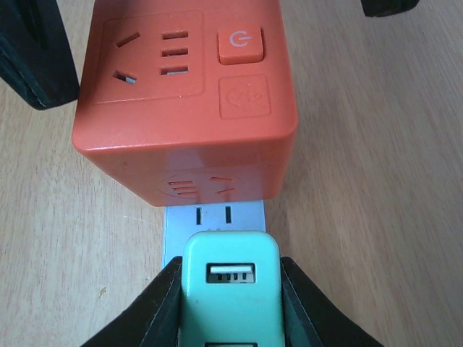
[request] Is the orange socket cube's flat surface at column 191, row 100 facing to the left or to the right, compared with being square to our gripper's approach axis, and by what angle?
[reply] Left by 5°
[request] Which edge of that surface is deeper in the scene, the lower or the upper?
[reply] Upper
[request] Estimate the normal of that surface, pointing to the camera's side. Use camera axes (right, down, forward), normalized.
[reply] (-0.06, -0.32, -0.95)
